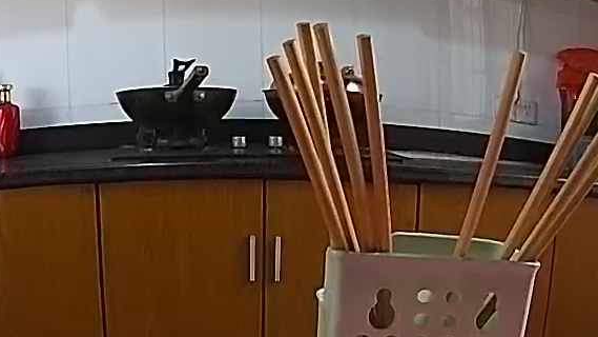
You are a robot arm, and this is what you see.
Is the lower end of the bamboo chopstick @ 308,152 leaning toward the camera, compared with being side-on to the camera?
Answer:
No.
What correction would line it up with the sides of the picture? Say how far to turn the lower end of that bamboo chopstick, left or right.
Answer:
Turn it left by 19 degrees.
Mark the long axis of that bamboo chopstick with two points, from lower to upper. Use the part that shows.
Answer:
341,249 and 273,55
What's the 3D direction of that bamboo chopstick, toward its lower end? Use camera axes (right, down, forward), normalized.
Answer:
[0.29, 0.84, 0.47]
